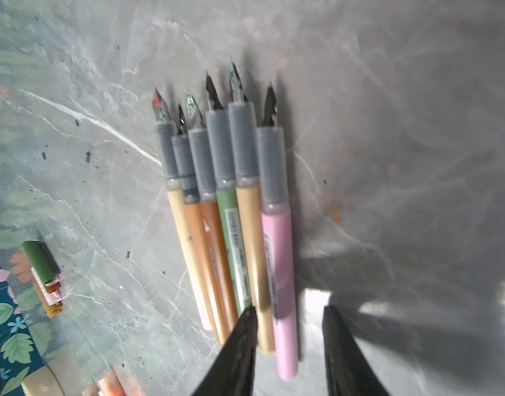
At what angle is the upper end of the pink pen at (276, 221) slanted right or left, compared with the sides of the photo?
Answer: 5° left
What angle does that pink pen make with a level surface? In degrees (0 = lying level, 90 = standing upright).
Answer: 1°
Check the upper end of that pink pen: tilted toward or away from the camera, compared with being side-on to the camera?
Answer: toward
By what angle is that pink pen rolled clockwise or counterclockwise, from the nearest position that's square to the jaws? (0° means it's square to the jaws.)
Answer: 4° counterclockwise
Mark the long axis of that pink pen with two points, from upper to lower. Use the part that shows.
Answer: (266, 84) and (290, 380)
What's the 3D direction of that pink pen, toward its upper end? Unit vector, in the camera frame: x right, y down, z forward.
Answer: [-0.10, -0.97, -0.23]
